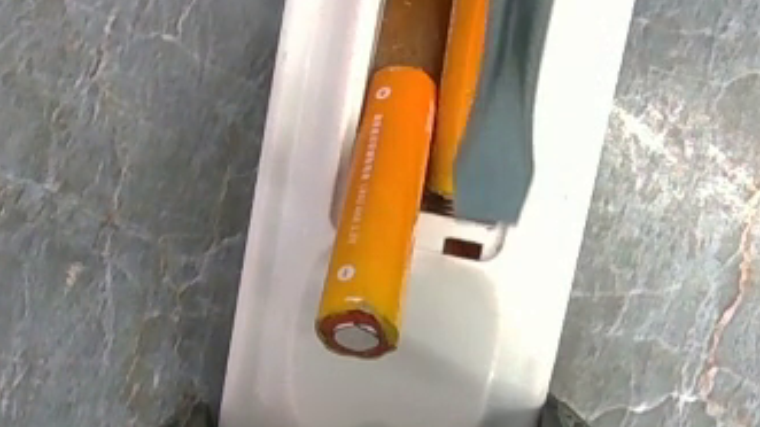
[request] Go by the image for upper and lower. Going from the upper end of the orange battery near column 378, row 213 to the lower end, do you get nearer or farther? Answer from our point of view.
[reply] nearer
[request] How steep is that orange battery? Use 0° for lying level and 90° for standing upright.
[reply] 39 degrees
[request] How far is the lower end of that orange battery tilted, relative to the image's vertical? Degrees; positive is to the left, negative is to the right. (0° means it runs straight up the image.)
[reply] 10
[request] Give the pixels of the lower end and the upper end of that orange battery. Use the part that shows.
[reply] column 352, row 356 and column 404, row 66
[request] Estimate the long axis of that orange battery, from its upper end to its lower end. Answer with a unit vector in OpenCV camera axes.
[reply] (-0.15, 0.80, -0.58)
